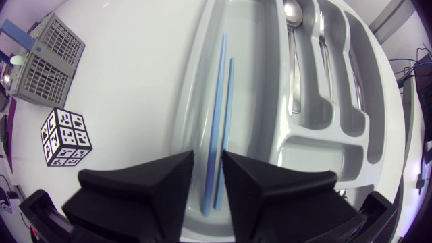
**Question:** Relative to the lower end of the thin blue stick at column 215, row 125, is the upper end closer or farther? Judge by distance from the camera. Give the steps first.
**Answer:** Ends: upper column 224, row 33; lower column 205, row 216
Axis, lower to upper (right, down, forward): [0.10, -0.98, 0.19]
Result: Farther

